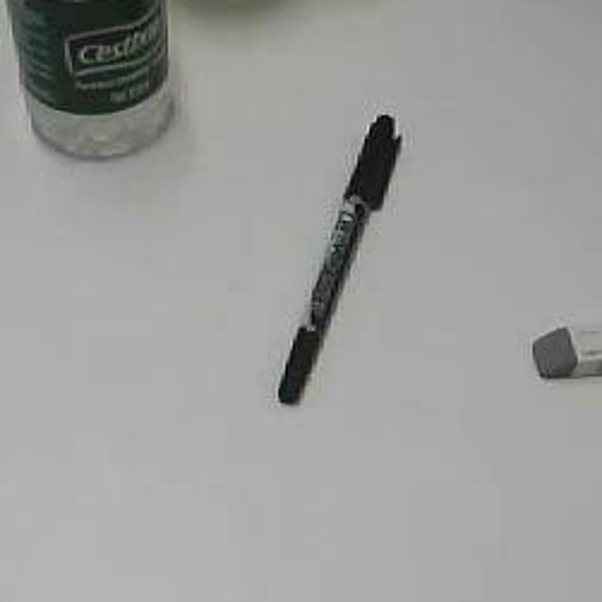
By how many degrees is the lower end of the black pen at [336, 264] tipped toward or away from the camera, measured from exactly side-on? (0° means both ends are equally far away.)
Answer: toward the camera by 40 deg
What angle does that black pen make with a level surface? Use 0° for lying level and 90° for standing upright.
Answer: 0 deg
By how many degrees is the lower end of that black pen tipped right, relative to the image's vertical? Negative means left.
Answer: -21
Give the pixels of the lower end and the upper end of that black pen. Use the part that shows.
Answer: [283, 403] and [392, 118]
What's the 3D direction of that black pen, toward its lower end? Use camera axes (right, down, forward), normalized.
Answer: (-0.29, 0.74, -0.60)
